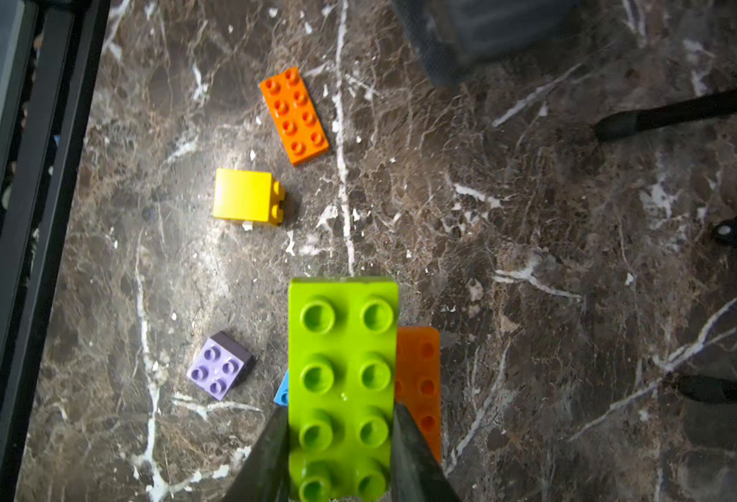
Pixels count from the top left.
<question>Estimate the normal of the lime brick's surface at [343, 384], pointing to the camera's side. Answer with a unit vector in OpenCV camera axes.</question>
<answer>[0.22, 0.04, -0.98]</answer>
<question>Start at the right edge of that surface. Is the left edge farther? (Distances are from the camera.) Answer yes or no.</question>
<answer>no</answer>
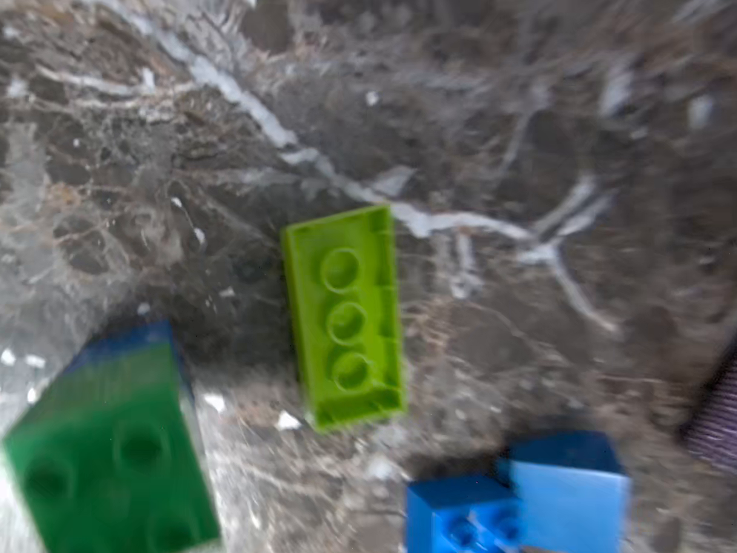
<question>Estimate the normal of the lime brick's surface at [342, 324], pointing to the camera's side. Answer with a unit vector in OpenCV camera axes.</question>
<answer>[0.37, 0.09, -0.92]</answer>
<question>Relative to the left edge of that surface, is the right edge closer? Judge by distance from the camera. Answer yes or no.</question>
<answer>no</answer>
